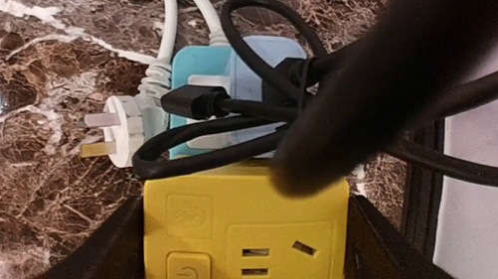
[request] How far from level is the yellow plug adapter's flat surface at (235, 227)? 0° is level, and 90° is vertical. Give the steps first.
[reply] Normal (right, down, forward): (0.07, 0.04, -1.00)
Up: (0.18, 0.01, -0.98)
Result: 6°
